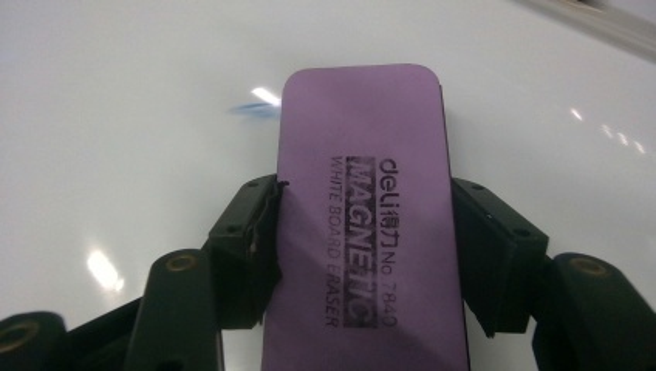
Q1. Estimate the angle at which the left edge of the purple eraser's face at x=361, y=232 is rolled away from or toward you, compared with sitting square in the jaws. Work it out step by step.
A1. Normal (right, down, forward): [-0.09, -0.25, -0.96]
Line between the fingertips: [1.00, 0.01, 0.01]
Result: Away by 6 degrees

